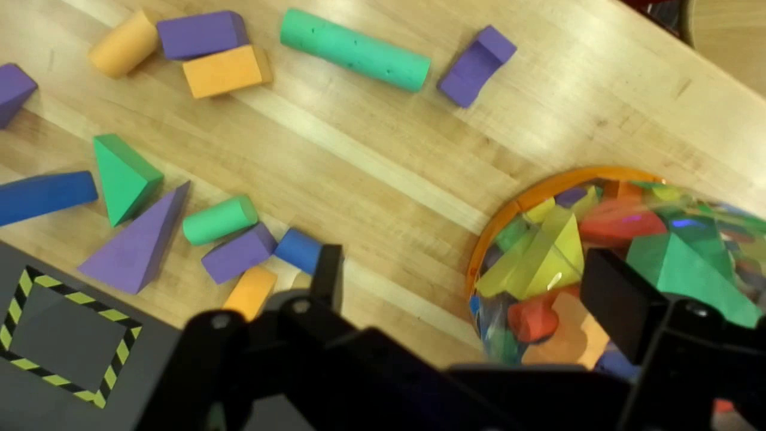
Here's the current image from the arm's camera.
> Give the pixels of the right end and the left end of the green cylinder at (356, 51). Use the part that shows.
(425, 78) and (282, 22)
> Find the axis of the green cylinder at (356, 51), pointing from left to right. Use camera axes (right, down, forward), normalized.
(0.93, 0.36, 0.02)
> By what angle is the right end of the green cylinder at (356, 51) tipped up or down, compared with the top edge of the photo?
21 deg down.
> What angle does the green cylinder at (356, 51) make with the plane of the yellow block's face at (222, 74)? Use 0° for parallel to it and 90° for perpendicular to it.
4 deg.
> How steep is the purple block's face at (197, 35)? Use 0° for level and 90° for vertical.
1 deg.
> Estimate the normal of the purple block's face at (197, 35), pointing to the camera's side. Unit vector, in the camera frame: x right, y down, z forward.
(0.00, 0.25, -0.97)
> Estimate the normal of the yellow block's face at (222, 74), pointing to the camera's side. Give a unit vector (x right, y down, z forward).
(-0.03, 0.33, -0.94)
